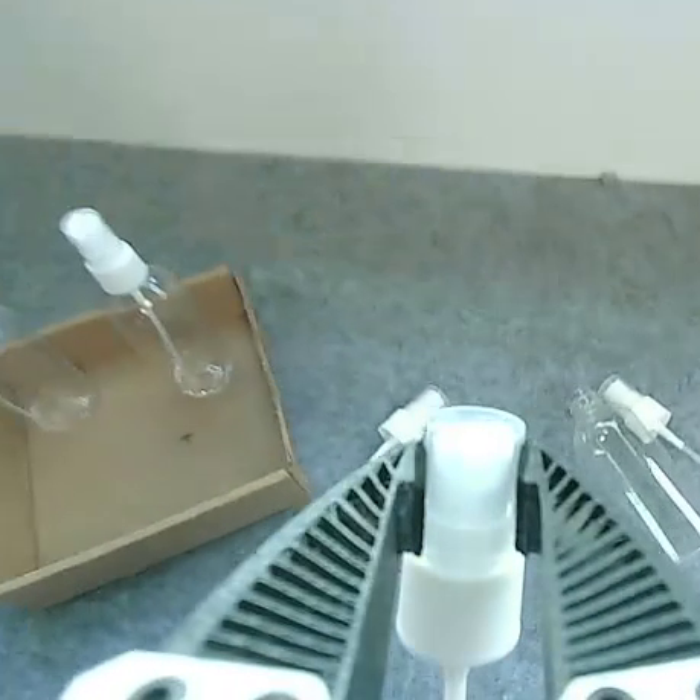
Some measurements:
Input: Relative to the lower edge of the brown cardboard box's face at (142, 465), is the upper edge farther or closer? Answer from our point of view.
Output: Farther.
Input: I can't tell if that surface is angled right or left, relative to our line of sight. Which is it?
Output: Left.
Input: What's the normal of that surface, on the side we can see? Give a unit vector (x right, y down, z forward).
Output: [-0.22, -0.50, -0.84]
